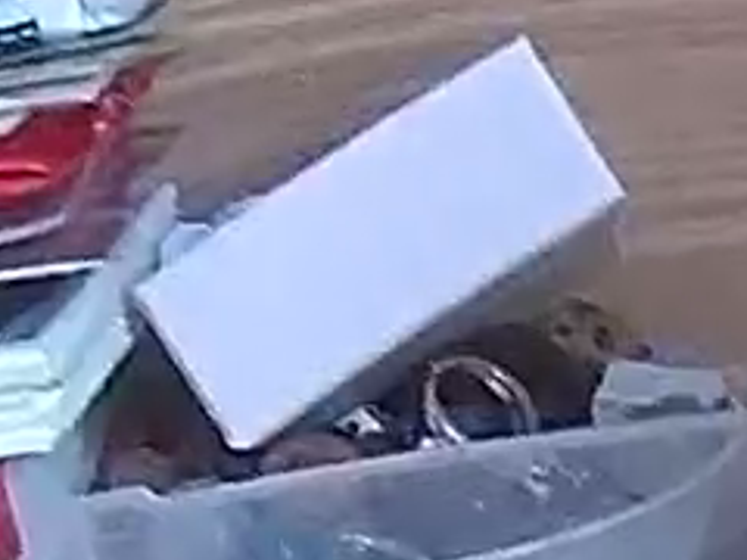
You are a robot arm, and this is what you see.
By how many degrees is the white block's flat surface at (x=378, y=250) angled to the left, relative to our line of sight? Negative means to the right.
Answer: 4
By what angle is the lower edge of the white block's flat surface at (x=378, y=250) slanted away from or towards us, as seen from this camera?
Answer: towards us by 2°
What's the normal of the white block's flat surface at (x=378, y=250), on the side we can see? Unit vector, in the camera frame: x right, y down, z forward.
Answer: (-0.07, -0.01, -1.00)
